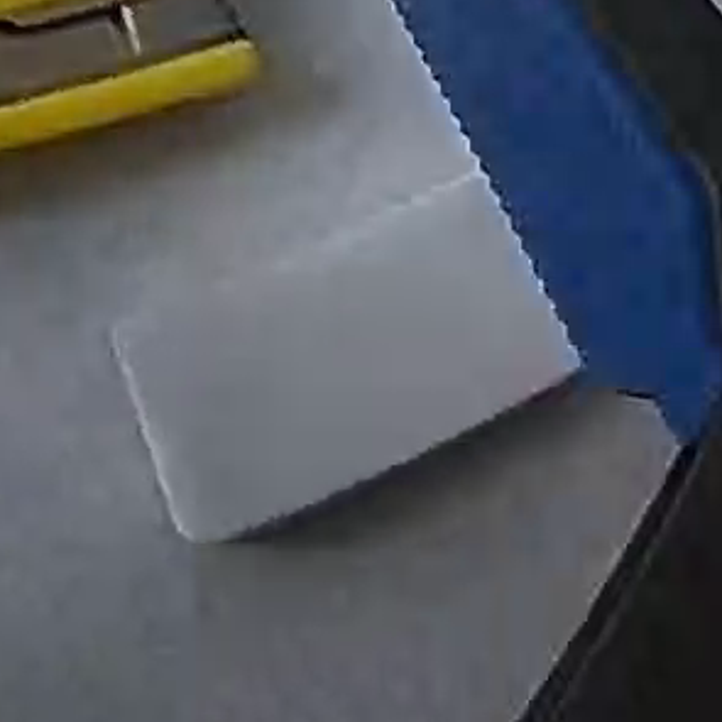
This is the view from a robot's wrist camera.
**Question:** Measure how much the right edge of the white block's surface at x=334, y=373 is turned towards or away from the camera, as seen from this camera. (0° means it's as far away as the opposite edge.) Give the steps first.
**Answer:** Normal (right, down, forward): x=0.37, y=0.06, z=-0.93
Result: 21° away from the camera.

